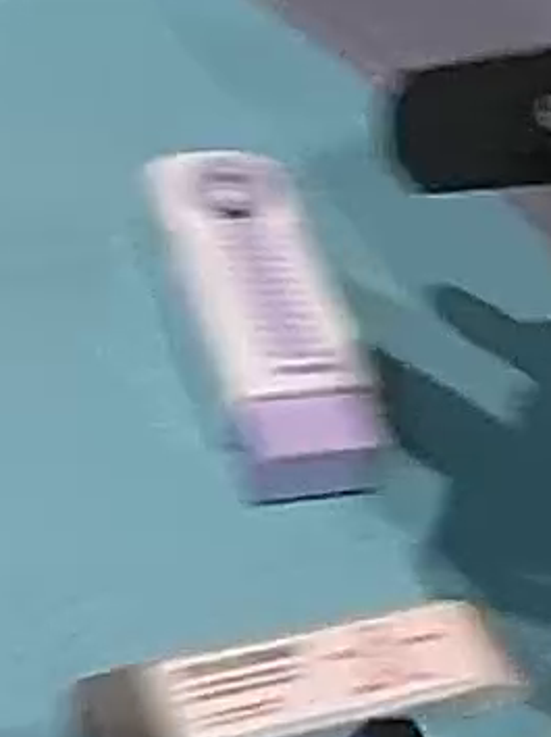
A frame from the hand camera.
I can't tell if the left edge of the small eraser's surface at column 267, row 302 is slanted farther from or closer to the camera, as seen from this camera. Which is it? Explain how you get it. Normal (right, down, forward): [0.12, -0.67, -0.73]
Result: Closer.
